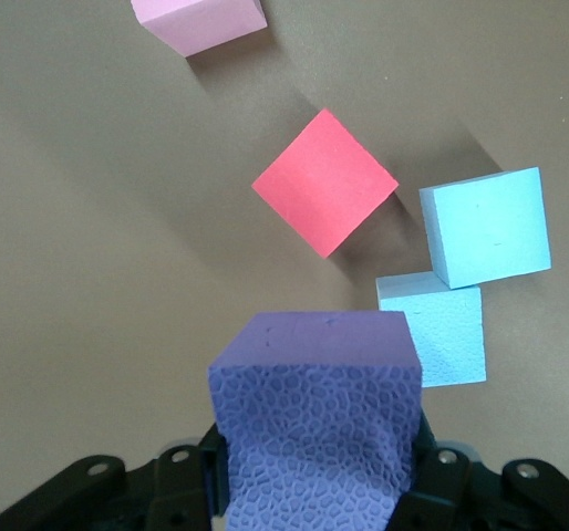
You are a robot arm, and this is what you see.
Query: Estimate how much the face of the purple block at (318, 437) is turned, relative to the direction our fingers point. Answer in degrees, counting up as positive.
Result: -4
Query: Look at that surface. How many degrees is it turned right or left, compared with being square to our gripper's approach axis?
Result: left by 1 degree
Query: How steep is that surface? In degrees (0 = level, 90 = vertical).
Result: 1 degree
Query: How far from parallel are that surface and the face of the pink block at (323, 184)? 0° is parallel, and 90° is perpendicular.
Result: 2 degrees
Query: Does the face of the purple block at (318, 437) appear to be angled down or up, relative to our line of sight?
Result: down
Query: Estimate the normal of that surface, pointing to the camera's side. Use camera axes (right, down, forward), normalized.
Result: x=-0.18, y=0.15, z=-0.97
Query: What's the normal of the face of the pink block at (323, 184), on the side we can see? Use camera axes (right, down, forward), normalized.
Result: x=-0.16, y=0.17, z=-0.97
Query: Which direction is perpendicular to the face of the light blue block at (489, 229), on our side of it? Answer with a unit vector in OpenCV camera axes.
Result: x=-0.18, y=0.17, z=-0.97
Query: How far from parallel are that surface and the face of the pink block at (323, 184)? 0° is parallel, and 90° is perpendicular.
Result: 1 degree
